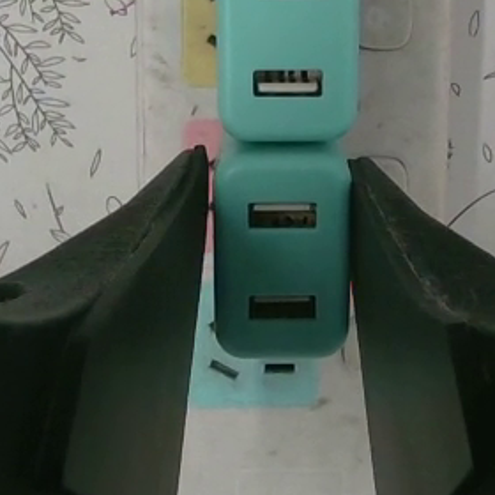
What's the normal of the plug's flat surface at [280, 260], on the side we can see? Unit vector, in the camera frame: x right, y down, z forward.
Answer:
x=-0.03, y=0.34, z=-0.94
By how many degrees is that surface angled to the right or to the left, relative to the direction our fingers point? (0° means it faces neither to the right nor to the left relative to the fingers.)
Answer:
2° right
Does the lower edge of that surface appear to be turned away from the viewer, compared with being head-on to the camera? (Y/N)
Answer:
Y
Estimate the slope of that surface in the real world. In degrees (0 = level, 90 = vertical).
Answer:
1°
